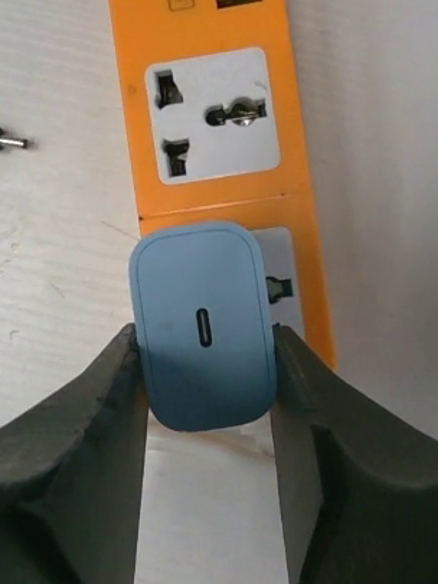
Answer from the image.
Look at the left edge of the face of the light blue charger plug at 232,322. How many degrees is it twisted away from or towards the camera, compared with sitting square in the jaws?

2 degrees towards

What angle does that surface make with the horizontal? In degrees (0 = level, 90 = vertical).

7 degrees

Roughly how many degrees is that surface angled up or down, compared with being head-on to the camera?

7 degrees down

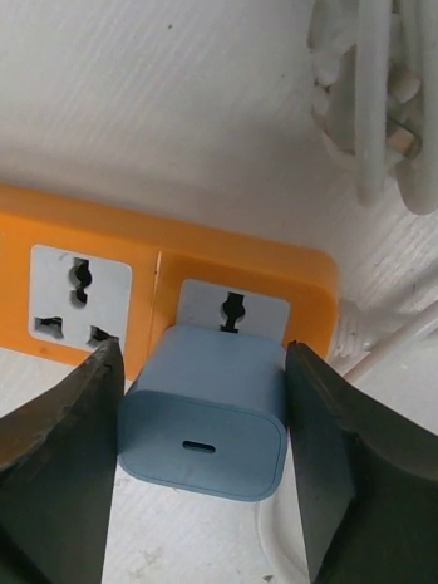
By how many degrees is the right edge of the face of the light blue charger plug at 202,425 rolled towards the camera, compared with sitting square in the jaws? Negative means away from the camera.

6

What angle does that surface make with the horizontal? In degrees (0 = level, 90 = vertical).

7 degrees

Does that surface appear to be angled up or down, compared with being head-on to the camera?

down

